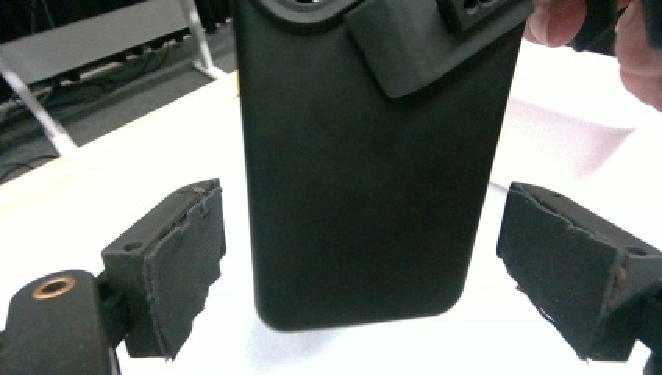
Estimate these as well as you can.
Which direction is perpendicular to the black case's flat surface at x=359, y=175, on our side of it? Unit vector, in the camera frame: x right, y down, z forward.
[0.09, 0.33, -0.94]

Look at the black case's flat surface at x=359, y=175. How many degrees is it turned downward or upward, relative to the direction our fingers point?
Downward by 2 deg

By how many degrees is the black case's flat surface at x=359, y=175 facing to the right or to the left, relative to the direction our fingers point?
To the right by 5 deg

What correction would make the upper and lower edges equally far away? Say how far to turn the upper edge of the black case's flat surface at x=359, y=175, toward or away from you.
Turn it away from me by 18 deg

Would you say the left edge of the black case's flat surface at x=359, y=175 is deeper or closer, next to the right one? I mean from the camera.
Closer

